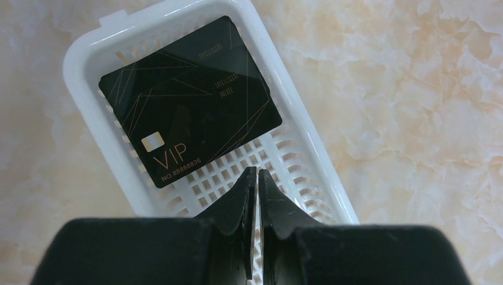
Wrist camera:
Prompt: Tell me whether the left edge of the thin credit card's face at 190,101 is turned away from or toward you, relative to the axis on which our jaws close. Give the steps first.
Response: Normal (right, down, forward): (0.15, 0.04, -0.99)
Line between the fingertips: (1.00, 0.00, -0.02)
Result: Toward.

